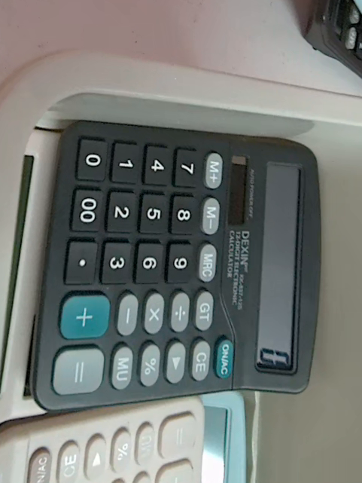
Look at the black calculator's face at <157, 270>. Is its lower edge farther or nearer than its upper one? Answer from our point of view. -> Farther.
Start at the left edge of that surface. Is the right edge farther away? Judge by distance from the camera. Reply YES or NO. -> YES
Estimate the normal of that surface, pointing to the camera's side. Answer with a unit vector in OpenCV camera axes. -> x=0.48, y=0.18, z=-0.86
